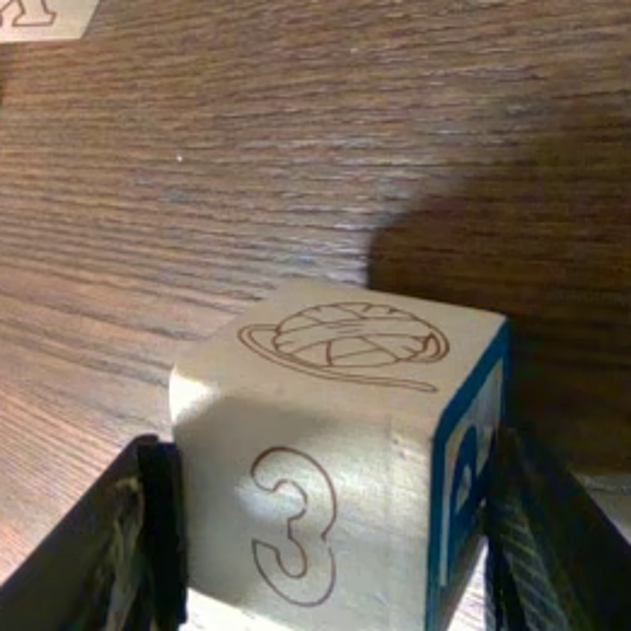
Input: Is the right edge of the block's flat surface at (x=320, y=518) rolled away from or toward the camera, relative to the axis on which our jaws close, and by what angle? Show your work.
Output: Normal (right, down, forward): (-0.46, 0.32, -0.83)
Line between the fingertips: (1.00, 0.01, 0.00)
Result: Toward by 28 degrees.
